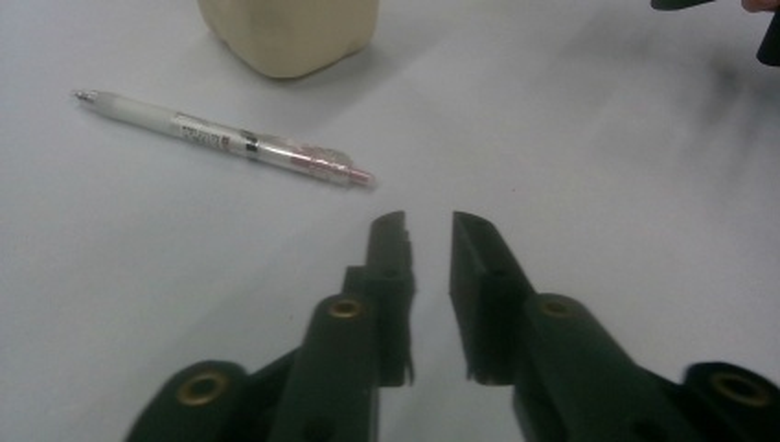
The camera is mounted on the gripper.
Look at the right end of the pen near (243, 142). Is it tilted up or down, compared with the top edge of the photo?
Down.

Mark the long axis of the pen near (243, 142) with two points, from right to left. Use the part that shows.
(375, 177) and (73, 97)

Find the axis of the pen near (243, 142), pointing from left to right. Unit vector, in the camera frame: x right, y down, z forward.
(0.96, 0.26, -0.04)

